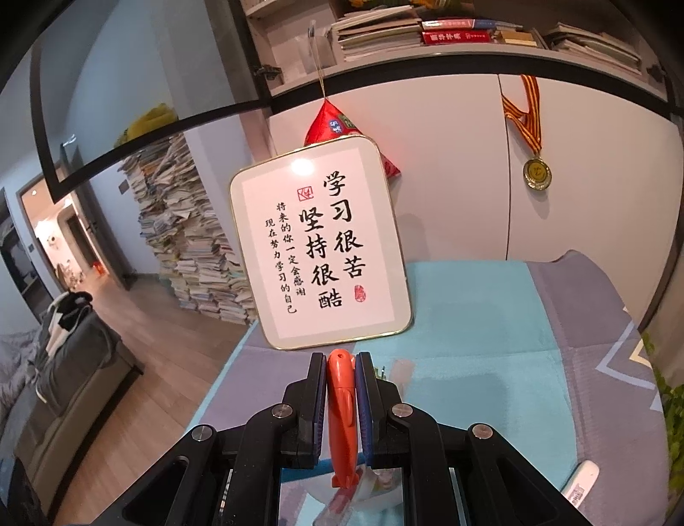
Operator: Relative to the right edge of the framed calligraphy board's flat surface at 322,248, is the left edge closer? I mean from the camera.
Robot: Nope.
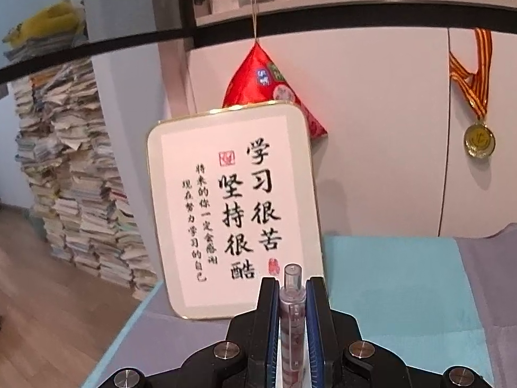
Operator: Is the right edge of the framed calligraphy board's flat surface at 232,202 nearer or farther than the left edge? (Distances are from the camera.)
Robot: Nearer.
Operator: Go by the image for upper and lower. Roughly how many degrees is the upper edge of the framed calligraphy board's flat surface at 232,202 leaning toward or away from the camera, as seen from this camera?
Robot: Toward by 3°.
